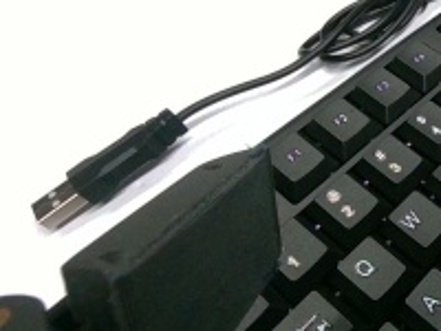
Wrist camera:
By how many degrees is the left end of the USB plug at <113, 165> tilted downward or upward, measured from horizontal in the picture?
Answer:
Downward by 37°
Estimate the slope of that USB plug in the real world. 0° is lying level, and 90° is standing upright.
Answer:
6°
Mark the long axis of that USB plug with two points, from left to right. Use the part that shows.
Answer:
<38, 221> and <177, 117>
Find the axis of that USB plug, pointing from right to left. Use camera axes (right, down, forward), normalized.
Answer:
(-0.73, 0.68, -0.09)
